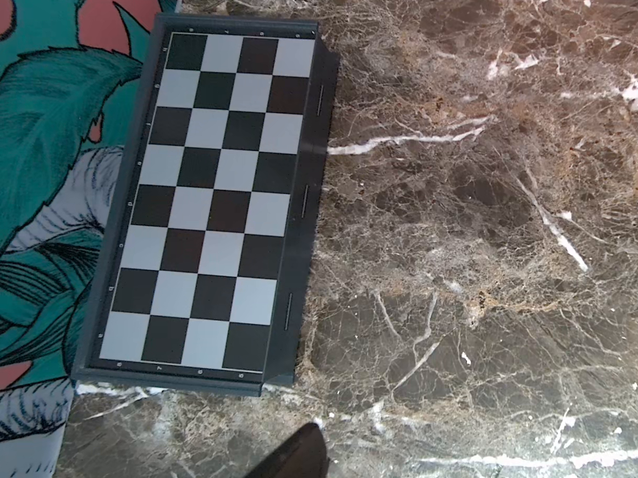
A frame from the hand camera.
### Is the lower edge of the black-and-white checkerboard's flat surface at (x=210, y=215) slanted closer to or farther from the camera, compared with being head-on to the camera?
Closer

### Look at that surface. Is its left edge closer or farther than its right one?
Farther

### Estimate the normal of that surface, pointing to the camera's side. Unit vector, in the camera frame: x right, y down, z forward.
[-0.46, -0.17, -0.87]

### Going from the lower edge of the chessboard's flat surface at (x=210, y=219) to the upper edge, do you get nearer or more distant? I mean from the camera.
More distant

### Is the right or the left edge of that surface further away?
The left edge

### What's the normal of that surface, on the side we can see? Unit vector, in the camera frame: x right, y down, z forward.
[-0.46, -0.17, -0.87]

